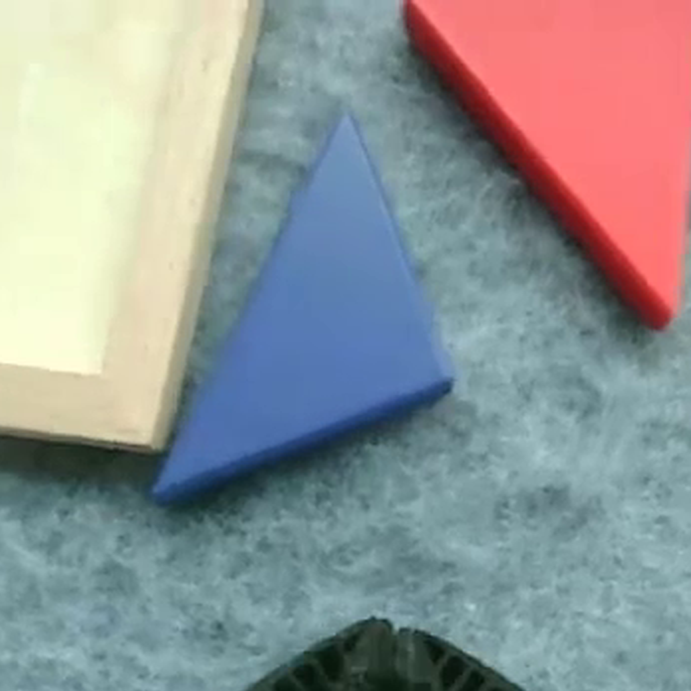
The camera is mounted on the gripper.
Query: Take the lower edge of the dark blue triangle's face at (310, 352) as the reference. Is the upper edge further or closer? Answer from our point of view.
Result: further
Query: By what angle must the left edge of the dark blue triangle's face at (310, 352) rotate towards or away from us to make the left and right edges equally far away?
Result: turn it 8° towards us
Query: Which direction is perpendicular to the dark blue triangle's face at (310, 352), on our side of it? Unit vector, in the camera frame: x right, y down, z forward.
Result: (-0.10, -0.30, -0.95)
